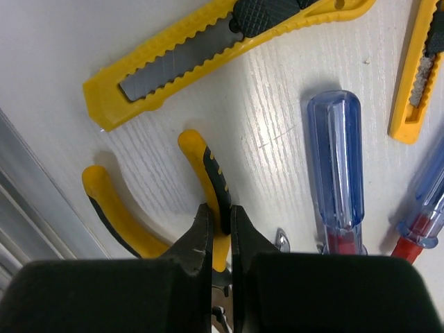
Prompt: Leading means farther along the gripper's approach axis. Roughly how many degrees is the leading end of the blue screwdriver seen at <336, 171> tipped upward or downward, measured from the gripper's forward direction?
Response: 69 degrees up

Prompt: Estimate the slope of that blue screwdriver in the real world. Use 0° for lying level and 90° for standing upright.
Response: 1 degree

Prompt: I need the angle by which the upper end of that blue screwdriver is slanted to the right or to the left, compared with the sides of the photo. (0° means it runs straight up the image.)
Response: 4 degrees left

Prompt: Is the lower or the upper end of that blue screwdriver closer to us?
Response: upper

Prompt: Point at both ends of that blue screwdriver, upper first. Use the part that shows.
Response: <331, 90> and <342, 253>

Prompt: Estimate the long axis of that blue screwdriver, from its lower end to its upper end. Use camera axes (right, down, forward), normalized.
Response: (-0.24, -0.87, -0.43)

